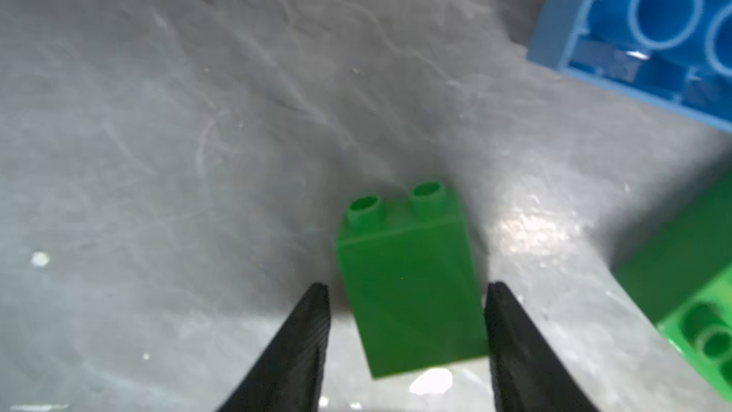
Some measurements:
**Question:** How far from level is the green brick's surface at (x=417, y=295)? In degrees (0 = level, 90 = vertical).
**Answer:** 1°

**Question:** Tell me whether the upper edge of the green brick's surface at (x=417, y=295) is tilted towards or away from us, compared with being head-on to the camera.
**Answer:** towards us

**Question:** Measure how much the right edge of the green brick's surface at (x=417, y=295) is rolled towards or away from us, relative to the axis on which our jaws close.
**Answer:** 0°

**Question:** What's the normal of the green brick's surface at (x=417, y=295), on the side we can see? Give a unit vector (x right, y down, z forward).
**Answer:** (-0.11, 0.46, -0.88)

